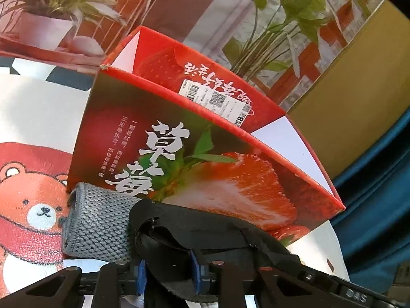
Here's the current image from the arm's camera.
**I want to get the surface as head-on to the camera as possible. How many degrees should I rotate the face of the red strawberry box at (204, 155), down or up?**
turn it up by 39°

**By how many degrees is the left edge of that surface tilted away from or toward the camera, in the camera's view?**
toward the camera by 9°

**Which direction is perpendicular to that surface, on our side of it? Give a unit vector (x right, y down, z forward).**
[0.12, 0.62, -0.78]

